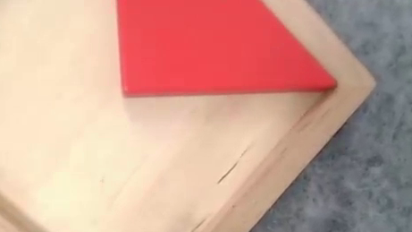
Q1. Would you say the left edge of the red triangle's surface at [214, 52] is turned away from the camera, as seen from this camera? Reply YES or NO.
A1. NO

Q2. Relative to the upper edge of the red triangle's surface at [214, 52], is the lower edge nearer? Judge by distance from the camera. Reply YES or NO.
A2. YES

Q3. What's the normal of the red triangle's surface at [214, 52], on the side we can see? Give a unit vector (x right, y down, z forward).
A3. [0.24, -0.12, -0.96]

